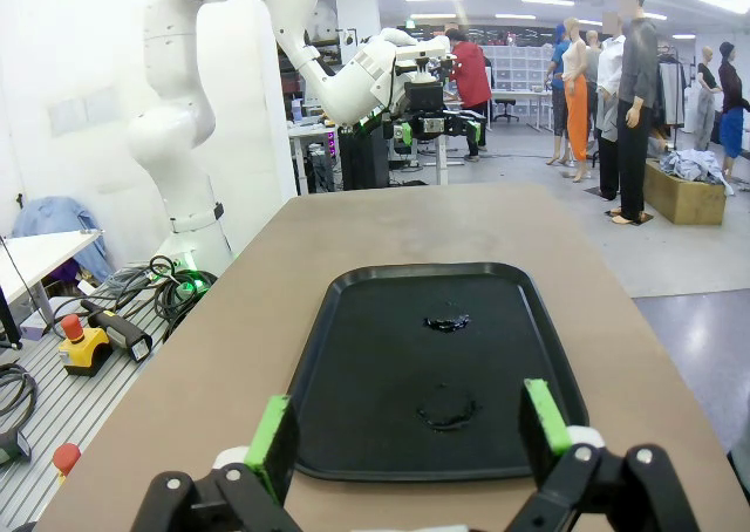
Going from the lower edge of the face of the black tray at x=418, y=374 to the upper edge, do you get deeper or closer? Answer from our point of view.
deeper

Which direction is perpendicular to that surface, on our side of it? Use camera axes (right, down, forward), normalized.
(-0.09, -0.89, -0.45)

